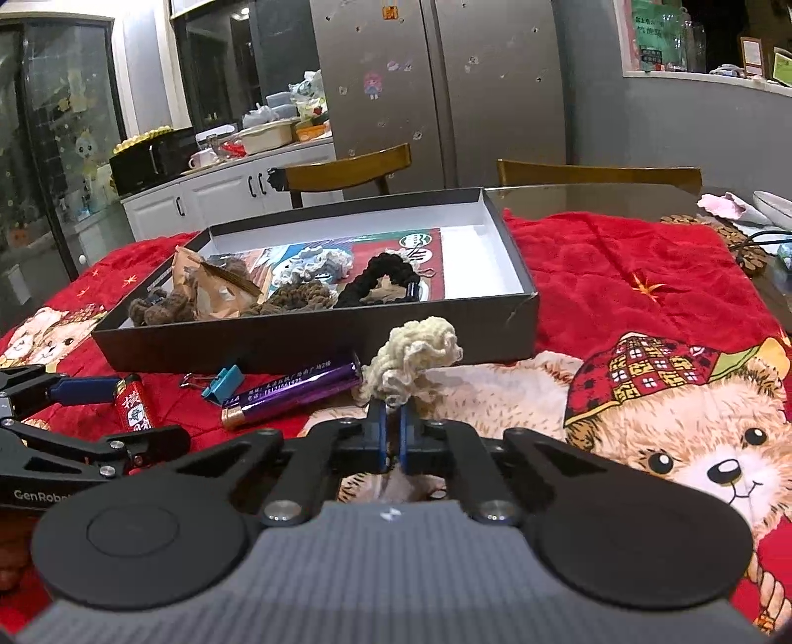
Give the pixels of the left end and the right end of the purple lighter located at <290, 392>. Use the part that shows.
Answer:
<220, 419> and <360, 365>
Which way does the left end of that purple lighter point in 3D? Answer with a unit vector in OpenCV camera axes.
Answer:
[-0.92, 0.38, -0.07]
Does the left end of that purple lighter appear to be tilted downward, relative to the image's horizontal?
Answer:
Yes
